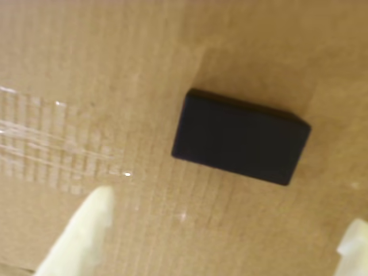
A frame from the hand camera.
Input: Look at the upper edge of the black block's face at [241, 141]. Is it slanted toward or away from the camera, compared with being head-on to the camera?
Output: Toward the camera.
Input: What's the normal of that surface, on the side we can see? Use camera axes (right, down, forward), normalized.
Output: [-0.05, 0.34, -0.94]
